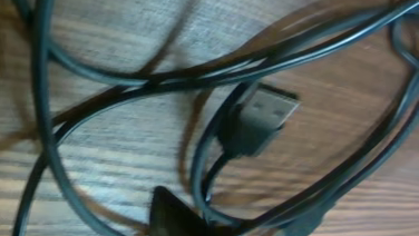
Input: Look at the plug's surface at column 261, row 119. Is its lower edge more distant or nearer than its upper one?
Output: More distant.
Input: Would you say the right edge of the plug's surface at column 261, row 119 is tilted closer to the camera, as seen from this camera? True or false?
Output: False.
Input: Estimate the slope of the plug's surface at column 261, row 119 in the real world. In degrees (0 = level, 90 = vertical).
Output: 3°.
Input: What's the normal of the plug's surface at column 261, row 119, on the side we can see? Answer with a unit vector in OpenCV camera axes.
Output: (0.66, 0.44, -0.61)
